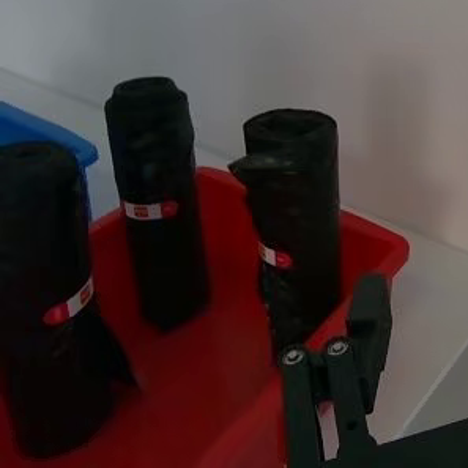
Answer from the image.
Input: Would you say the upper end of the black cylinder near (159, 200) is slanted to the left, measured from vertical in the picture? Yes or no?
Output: Yes.
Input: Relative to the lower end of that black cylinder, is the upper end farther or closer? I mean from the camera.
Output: Closer.
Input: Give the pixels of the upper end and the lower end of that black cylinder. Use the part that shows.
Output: (138, 78) and (182, 325)
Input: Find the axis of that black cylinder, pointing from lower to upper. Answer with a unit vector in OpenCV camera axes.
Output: (-0.12, -0.78, -0.62)
